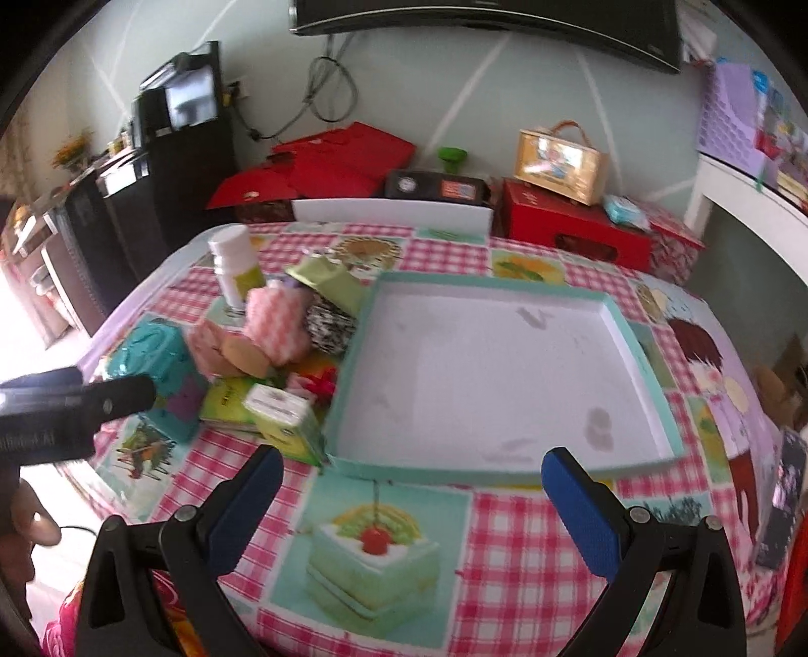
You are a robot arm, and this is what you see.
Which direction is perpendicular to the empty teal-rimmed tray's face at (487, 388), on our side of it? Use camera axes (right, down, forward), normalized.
(-0.02, -0.75, -0.66)
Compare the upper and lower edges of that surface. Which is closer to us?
lower
